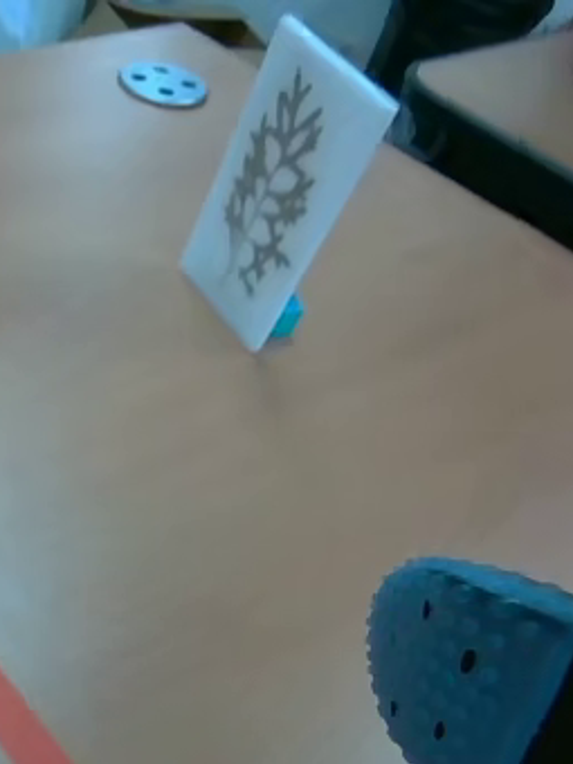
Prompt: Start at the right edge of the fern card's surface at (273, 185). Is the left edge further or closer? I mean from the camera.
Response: Further

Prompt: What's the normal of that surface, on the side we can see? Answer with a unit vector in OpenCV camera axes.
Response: [-0.71, 0.05, -0.70]

